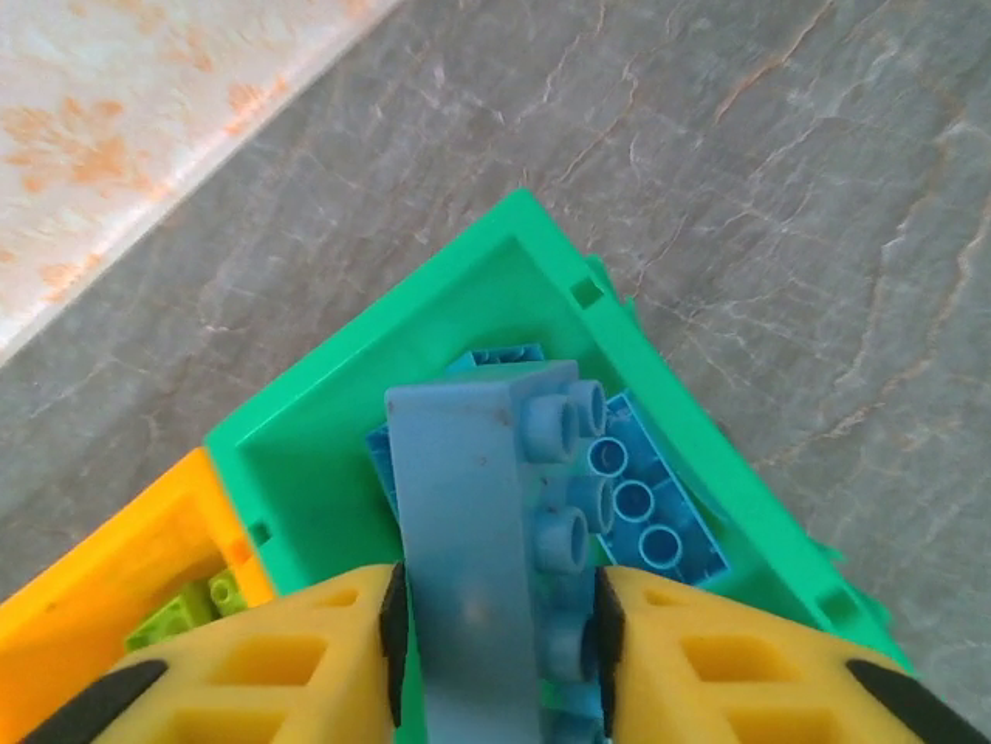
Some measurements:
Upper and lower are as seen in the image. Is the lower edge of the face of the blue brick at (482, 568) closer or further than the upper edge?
further
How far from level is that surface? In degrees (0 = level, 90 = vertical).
17°
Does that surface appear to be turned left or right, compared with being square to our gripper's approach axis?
left
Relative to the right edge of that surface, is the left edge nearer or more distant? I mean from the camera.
more distant
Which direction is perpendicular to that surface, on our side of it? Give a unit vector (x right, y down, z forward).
x=-0.27, y=0.16, z=-0.95
